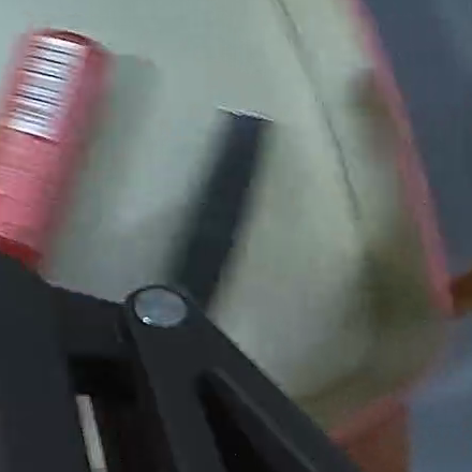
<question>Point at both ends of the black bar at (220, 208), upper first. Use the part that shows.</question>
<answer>(250, 113) and (183, 300)</answer>
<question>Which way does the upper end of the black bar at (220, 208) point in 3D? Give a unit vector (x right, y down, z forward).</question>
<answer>(0.32, -0.95, 0.03)</answer>
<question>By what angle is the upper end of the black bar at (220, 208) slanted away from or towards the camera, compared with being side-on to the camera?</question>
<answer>3 degrees away from the camera</answer>
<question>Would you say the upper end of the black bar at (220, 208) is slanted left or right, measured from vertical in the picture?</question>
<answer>right</answer>
